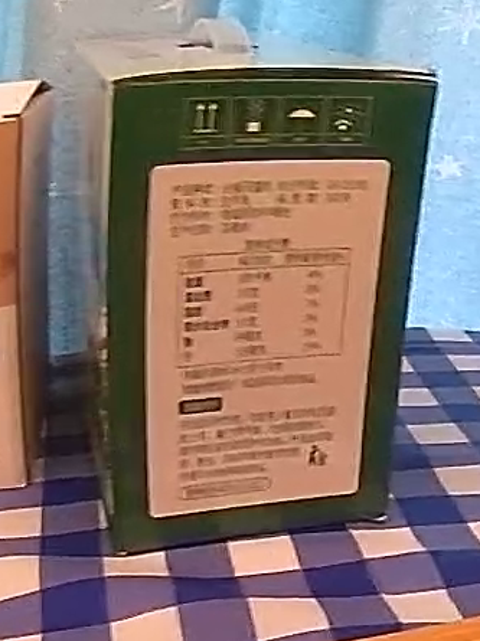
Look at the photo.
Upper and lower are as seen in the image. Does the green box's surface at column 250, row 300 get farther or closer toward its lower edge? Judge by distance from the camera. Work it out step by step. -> Normal (right, down, forward): [0.19, 0.31, -0.93]
Result: farther
